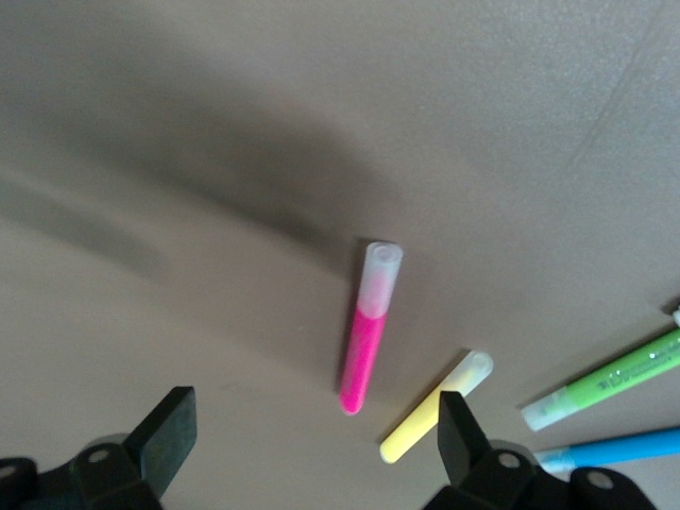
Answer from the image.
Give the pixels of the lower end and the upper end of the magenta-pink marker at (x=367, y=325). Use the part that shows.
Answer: (x=347, y=414) and (x=385, y=242)
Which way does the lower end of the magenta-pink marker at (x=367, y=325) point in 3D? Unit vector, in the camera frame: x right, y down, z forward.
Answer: (-0.10, 0.76, 0.64)
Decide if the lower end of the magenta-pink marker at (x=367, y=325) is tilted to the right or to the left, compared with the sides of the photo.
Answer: Left
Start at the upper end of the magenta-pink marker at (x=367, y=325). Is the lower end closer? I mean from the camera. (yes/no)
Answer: No
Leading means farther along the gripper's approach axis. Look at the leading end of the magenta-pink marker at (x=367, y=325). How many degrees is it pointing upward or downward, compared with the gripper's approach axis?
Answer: 54° down
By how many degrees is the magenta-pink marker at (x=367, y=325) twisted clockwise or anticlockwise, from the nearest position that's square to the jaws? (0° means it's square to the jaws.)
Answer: 9° clockwise
